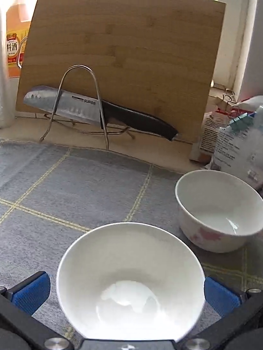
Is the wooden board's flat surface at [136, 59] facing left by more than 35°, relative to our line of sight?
no
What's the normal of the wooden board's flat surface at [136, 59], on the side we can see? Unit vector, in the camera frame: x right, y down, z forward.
[-0.27, 0.21, -0.94]
